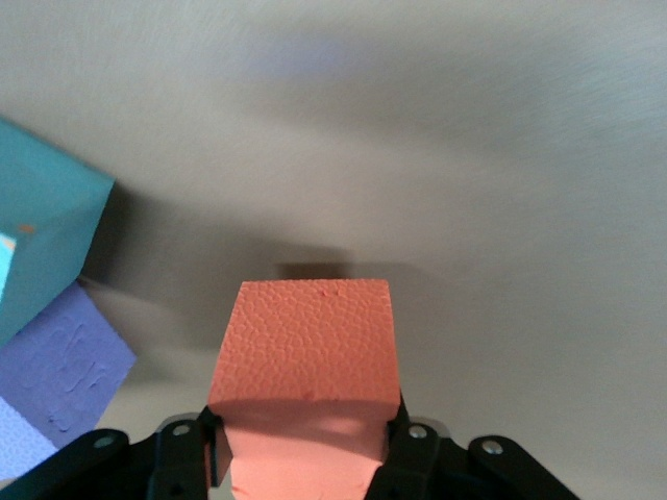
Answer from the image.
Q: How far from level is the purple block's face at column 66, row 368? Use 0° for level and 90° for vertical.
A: 89°
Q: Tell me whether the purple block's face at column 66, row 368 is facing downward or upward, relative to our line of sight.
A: up
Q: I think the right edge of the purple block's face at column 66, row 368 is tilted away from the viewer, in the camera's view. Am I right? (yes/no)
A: yes
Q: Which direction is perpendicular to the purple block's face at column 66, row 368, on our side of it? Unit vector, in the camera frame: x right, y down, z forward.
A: x=0.94, y=-0.27, z=-0.20
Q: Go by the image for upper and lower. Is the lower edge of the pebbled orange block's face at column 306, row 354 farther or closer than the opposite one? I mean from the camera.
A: closer
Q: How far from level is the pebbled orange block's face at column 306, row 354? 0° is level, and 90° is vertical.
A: 80°
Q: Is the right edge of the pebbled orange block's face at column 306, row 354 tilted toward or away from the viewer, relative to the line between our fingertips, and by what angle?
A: away by 1°
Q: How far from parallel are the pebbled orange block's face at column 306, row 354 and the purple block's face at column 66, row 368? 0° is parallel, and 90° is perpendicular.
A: 71°
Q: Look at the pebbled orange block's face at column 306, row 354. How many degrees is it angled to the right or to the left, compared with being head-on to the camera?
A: left by 4°
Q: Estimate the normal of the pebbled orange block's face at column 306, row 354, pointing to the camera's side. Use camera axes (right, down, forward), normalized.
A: x=-0.01, y=-0.78, z=-0.62
